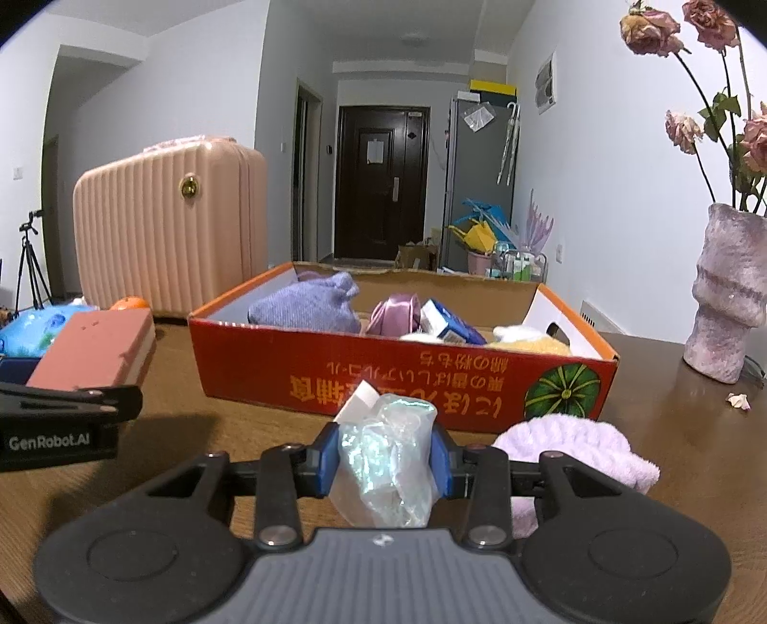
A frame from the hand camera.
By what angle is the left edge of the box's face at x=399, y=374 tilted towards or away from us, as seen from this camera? 7 degrees away
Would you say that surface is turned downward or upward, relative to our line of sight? down
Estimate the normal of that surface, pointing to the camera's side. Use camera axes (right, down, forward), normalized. (-0.14, 0.35, -0.93)
